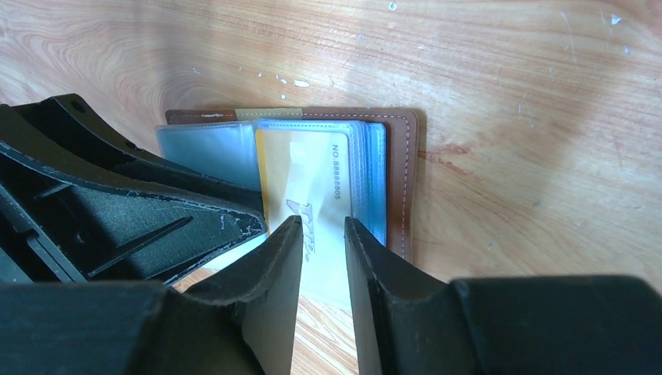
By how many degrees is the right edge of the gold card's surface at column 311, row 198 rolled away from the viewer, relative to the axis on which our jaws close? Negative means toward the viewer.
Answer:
-32
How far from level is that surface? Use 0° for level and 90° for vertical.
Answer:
1 degree
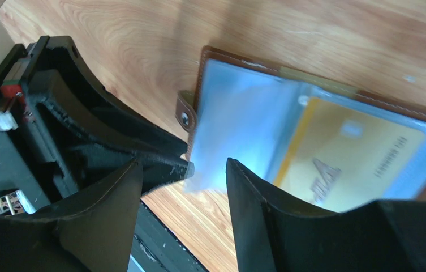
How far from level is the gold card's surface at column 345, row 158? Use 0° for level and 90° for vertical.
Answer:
1 degree
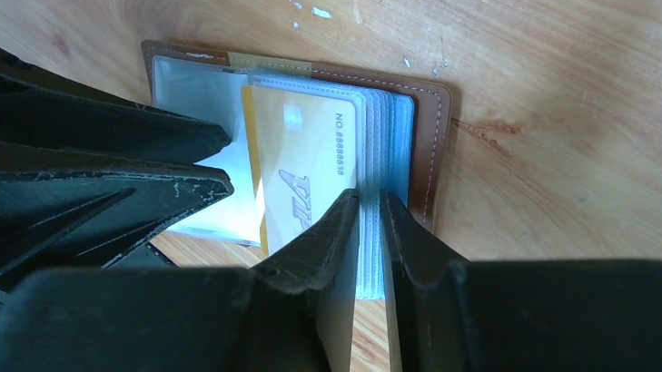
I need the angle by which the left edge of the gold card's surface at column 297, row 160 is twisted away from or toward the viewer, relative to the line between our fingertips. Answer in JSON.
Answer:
{"direction": "away", "degrees": 25}
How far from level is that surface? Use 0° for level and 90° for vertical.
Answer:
3 degrees
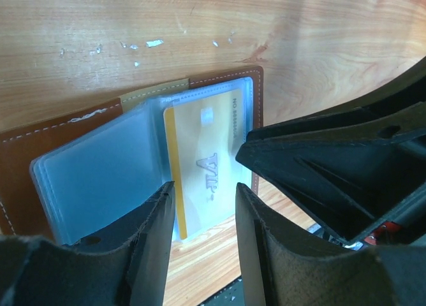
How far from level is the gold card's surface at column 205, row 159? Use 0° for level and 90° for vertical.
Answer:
2 degrees
